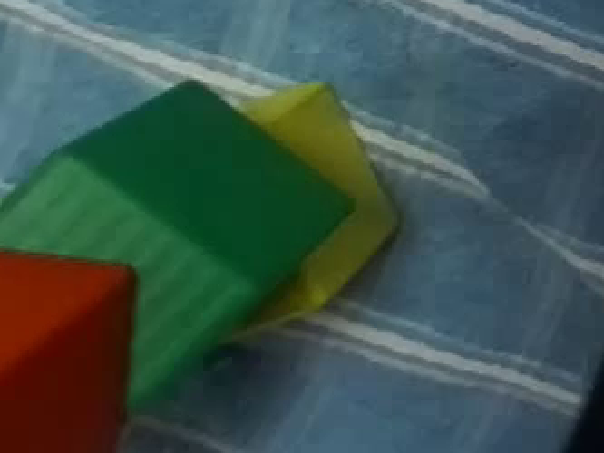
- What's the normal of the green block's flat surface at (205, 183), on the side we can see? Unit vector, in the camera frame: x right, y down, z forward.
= [0.55, -0.63, -0.56]
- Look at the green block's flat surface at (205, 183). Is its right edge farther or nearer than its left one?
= farther
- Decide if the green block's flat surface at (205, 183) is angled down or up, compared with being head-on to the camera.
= up
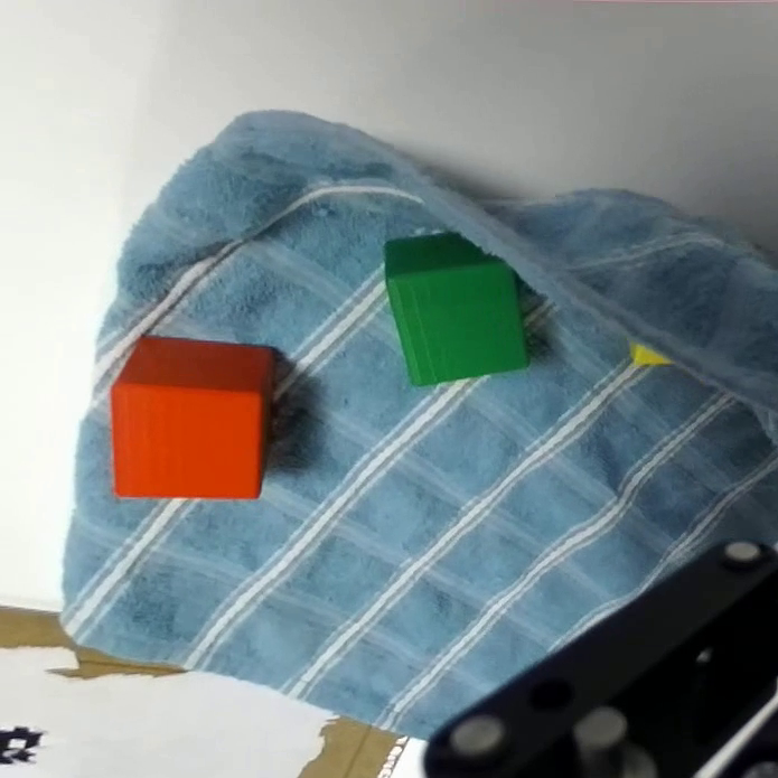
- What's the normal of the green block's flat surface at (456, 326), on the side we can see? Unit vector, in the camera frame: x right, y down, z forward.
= [-0.03, 0.46, -0.89]
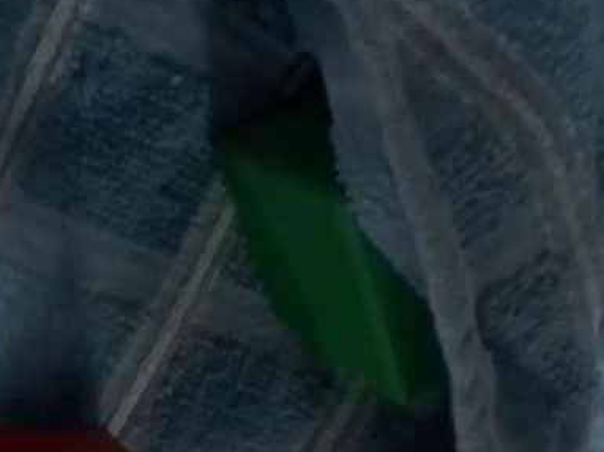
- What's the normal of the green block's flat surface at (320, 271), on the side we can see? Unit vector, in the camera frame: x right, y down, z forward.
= [-0.80, 0.46, -0.39]
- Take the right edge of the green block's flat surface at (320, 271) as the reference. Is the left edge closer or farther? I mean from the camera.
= farther
